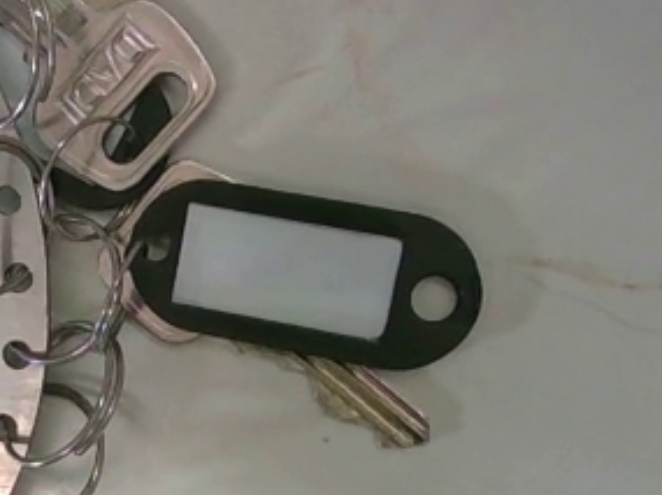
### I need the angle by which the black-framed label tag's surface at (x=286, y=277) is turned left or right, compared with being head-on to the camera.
Left by 3 degrees

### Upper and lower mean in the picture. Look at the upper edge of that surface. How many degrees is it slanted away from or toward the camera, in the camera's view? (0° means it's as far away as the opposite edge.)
Toward the camera by 7 degrees

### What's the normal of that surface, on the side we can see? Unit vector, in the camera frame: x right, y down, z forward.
[0.00, 0.08, -1.00]

